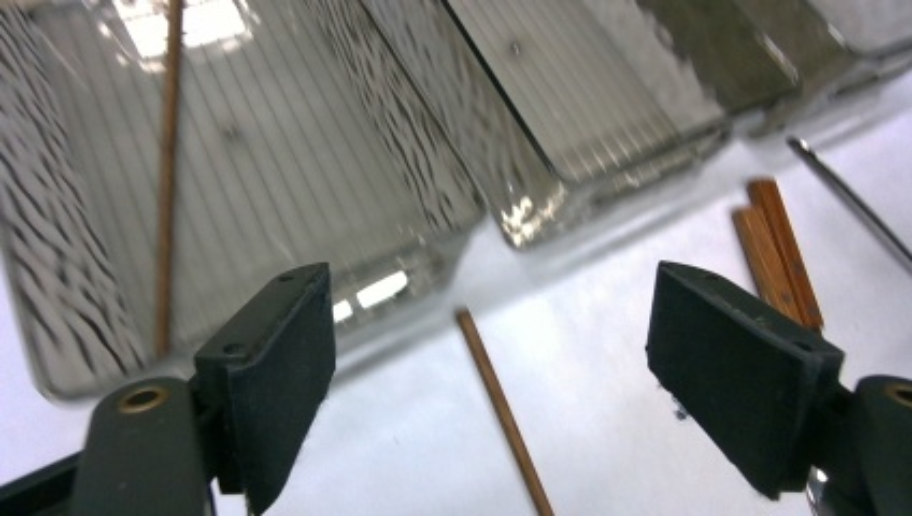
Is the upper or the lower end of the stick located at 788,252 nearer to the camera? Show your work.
Ends: upper 761,178; lower 817,330
Axis, lower to upper (right, down, forward): [-0.06, -0.92, 0.38]
Result: Lower

